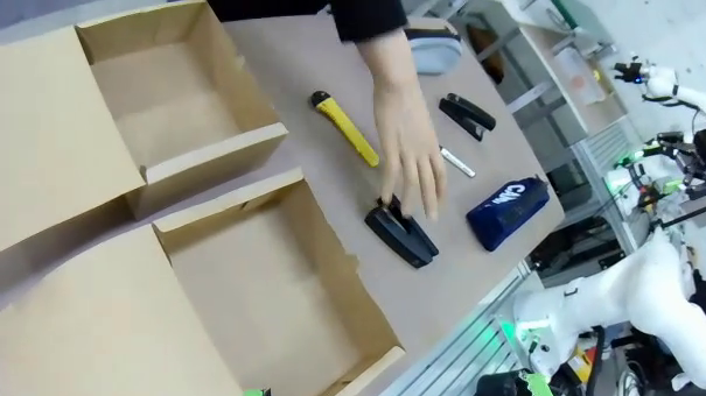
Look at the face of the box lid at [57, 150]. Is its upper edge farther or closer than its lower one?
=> farther
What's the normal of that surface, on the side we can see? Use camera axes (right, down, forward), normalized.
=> (0.60, -0.46, -0.66)
